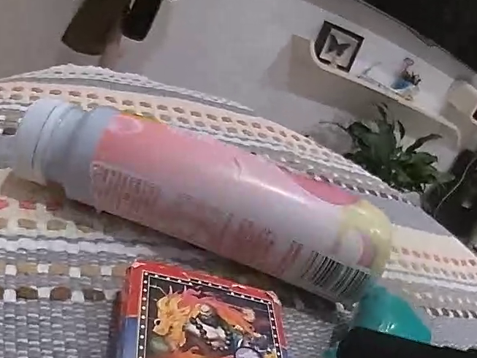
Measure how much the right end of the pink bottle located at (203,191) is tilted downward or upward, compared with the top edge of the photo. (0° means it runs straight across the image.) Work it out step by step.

Ends: right (381,272); left (18,128)
Result: 22 degrees downward

